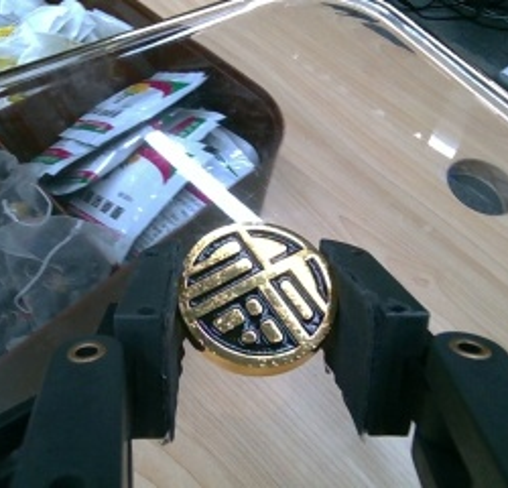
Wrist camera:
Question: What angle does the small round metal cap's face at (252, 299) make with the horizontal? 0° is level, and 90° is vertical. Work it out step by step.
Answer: Normal (right, down, forward): [-0.01, -0.46, -0.89]
Up: [0.15, -0.51, -0.85]
Result: 10 deg

